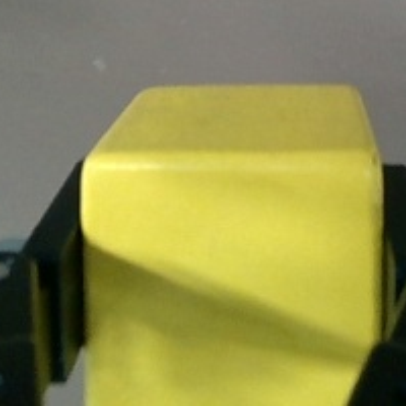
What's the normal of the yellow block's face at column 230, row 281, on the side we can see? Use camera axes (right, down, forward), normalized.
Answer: [-0.10, 0.30, -0.95]
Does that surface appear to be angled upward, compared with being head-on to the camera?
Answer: no
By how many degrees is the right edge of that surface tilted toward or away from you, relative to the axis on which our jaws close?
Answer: 0°
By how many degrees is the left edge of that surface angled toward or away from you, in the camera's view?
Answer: 4° away from me
